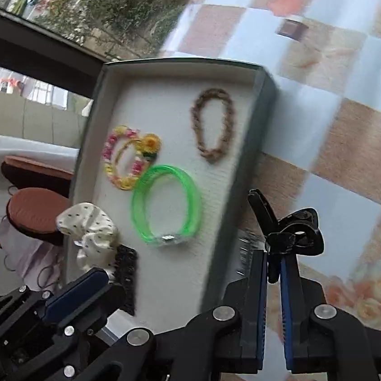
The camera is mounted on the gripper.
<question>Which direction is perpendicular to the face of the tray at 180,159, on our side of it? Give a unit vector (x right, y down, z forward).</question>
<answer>x=-0.58, y=-0.05, z=-0.81</answer>
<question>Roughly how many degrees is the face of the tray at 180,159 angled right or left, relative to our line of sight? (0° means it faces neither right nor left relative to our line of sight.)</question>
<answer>left by 38 deg</answer>
